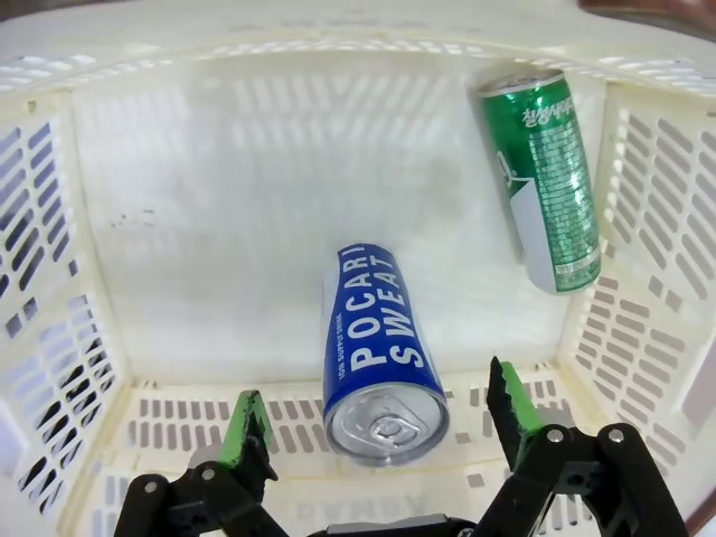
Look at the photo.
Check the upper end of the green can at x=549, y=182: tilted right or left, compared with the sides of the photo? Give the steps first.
Ends: upper x=518, y=75; lower x=571, y=292
Result: Left
